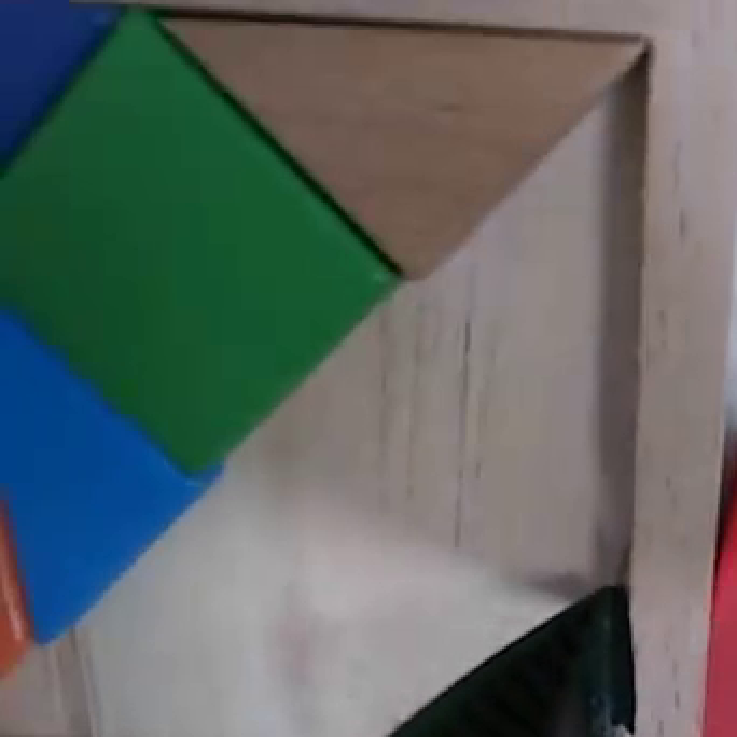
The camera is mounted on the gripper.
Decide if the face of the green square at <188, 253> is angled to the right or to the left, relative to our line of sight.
to the left

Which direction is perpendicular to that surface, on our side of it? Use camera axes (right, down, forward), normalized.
x=-0.34, y=0.19, z=-0.92

